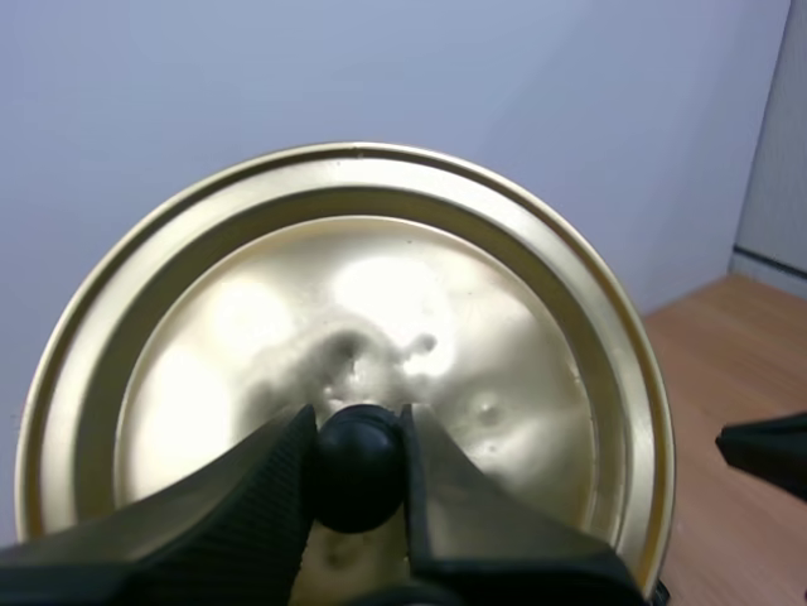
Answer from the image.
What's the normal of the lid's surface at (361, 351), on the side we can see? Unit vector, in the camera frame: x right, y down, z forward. x=0.07, y=-0.16, z=-0.98
